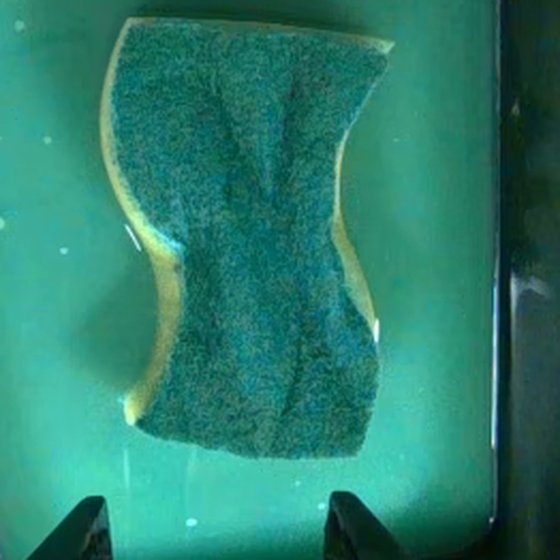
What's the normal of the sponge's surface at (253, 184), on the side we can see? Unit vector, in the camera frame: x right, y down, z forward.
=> (0.12, 0.36, -0.92)
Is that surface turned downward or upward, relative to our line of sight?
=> Down.
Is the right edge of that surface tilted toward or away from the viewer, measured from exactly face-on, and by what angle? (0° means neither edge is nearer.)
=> 5 deg away.
